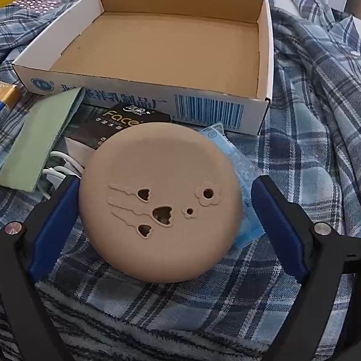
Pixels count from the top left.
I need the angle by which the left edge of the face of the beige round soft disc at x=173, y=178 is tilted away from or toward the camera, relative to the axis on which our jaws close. Toward the camera by 8 degrees.
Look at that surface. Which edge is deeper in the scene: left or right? The right edge.
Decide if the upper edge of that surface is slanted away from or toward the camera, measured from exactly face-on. Away from the camera.
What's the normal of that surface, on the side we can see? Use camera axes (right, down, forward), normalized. (0.19, -0.27, -0.94)
